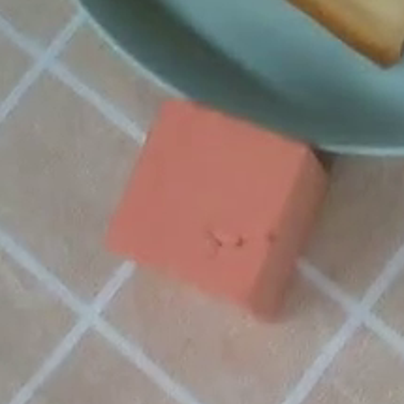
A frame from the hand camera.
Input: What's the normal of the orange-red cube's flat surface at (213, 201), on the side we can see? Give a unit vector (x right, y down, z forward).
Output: x=-0.20, y=-0.19, z=-0.96
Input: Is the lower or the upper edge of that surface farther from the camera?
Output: The upper edge
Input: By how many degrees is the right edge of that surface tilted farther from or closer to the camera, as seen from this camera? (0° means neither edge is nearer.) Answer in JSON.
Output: {"direction": "closer", "degrees": 11}
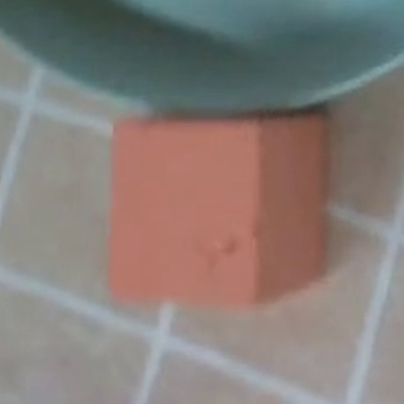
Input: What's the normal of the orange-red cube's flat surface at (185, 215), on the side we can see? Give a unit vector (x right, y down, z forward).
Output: x=-0.45, y=0.09, z=-0.89
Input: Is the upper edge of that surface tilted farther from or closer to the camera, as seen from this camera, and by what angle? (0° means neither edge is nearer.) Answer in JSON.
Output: {"direction": "closer", "degrees": 6}
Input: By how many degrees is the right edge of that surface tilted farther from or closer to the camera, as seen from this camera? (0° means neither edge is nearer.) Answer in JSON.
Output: {"direction": "closer", "degrees": 28}
